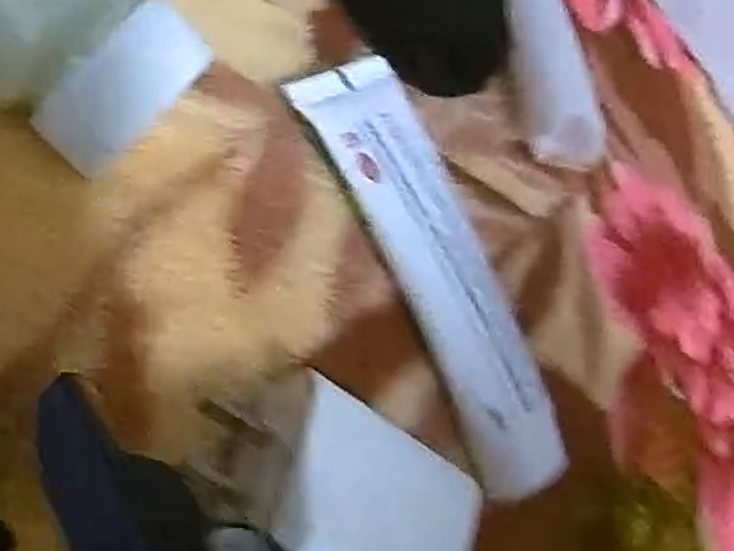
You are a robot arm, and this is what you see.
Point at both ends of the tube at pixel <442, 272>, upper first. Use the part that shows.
<330, 55> and <522, 500>
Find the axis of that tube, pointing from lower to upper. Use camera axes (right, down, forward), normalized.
(-0.44, -0.90, 0.09)
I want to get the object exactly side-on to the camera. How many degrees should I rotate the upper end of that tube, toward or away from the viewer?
Turn it toward the viewer by 3 degrees.
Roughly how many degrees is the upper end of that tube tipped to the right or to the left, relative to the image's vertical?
To the left by 23 degrees.
